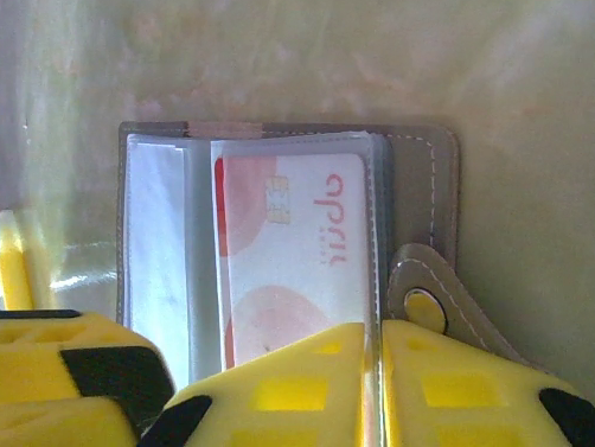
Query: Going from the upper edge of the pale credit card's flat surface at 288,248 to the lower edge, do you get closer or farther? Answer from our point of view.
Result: farther
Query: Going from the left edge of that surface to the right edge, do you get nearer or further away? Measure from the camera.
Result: nearer
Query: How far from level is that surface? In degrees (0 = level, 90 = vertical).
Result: 5°
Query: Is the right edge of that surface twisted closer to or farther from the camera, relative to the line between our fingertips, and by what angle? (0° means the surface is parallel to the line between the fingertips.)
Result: closer by 37°
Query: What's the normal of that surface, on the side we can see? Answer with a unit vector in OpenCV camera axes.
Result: x=-0.72, y=0.17, z=-0.68
